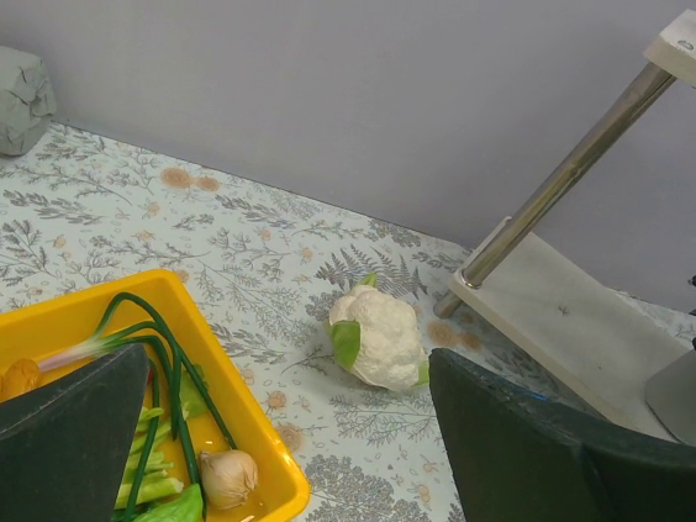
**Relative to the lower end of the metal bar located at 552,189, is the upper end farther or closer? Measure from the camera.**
Closer

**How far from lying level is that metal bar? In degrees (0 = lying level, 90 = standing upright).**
89°

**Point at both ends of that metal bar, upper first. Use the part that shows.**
663,70 and 466,284

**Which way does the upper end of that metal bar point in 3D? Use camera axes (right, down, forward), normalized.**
[0.37, -0.64, -0.67]

